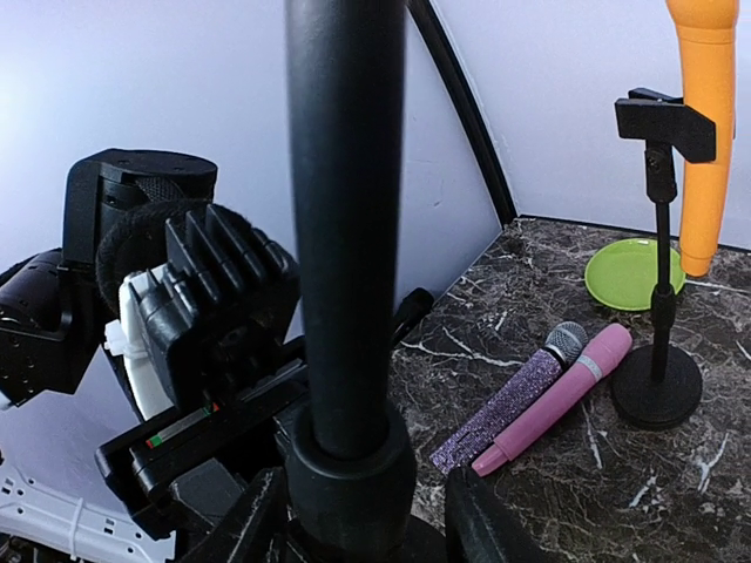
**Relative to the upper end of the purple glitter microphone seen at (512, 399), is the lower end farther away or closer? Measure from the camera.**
Closer.

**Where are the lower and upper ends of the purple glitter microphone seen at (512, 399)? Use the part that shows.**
(439, 469) and (580, 325)

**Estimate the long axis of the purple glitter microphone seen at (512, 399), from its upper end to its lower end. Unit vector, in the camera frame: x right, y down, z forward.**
x=-0.75, y=0.63, z=-0.19

